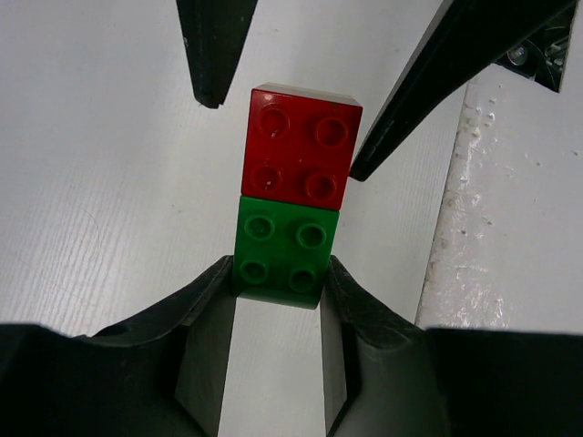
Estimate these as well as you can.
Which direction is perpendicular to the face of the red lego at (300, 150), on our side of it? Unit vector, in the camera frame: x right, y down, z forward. x=-0.04, y=0.33, z=-0.94
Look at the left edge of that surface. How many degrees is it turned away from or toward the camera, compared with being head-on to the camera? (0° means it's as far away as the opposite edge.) 1° away.
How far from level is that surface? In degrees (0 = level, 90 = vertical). 27°.
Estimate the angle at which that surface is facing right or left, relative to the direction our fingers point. 3° left.
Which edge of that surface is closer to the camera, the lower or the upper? Upper.
